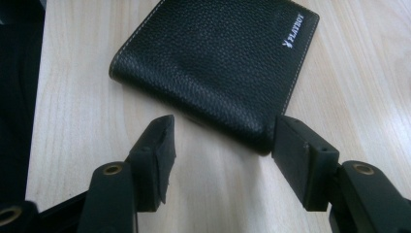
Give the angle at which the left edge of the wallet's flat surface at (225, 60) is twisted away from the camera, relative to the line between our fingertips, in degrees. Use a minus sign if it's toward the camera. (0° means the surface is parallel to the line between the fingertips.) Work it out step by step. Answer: Normal (right, down, forward): [0.12, -0.31, -0.94]
Line between the fingertips: [1.00, 0.01, 0.01]
Result: -6
